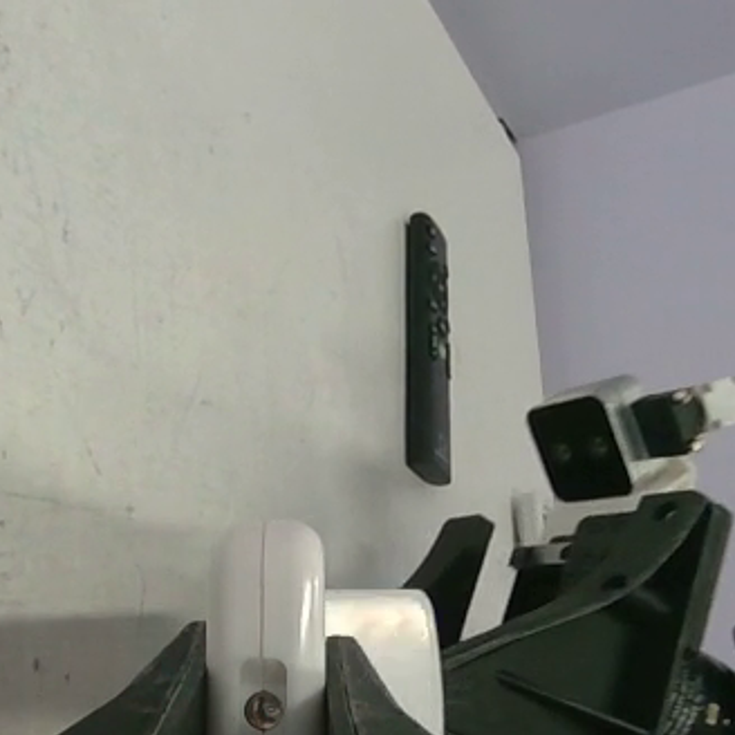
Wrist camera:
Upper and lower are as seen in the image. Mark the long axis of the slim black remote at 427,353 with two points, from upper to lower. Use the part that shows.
426,213 and 428,485
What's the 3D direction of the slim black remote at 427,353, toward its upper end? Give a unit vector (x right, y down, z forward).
x=0.01, y=-0.89, z=0.45
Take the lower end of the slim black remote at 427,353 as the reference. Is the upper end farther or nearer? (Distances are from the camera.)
farther
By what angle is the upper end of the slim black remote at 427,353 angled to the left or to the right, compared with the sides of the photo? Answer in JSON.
{"direction": "none", "degrees": 0}
